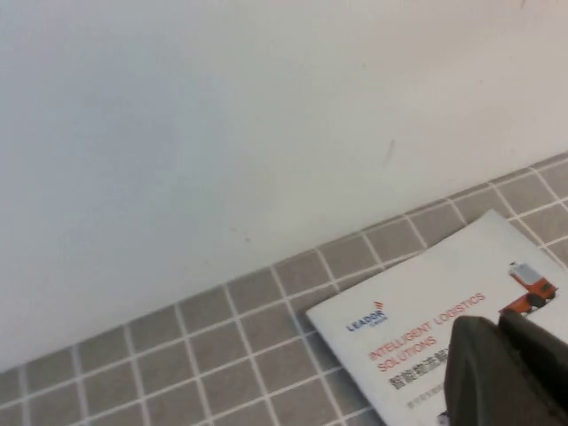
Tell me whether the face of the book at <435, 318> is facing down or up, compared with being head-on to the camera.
Up

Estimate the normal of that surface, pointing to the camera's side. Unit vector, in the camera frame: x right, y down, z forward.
(-0.15, -0.72, -0.68)

